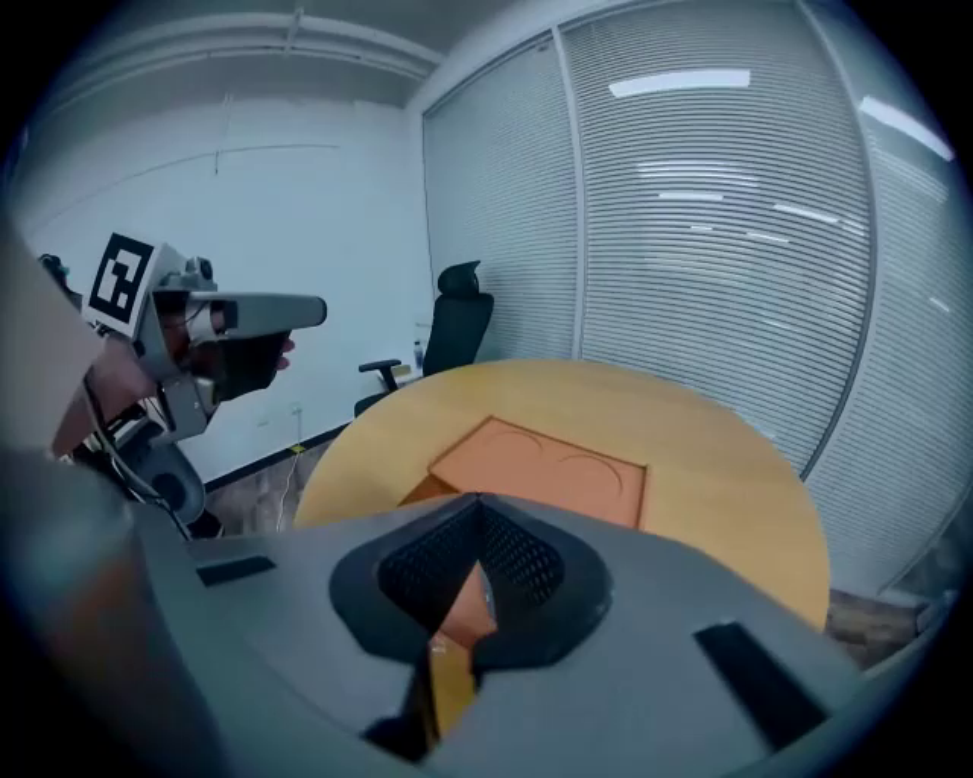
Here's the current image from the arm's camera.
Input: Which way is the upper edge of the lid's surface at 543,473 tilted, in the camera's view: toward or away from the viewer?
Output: away
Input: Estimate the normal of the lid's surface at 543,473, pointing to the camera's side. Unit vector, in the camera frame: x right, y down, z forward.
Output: [-0.04, -0.89, -0.46]
